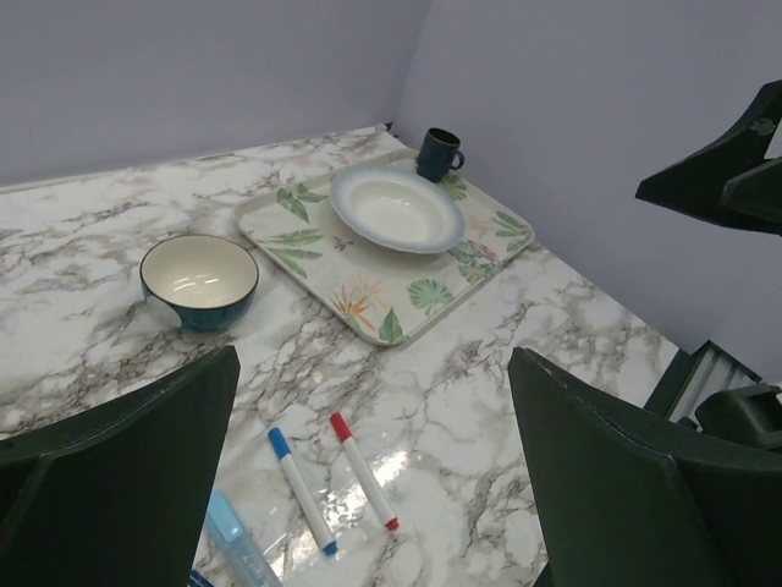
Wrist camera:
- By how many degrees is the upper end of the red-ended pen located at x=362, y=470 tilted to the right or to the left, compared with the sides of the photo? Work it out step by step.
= Ends: upper x=333, y=413; lower x=393, y=530
Result: 27 degrees left
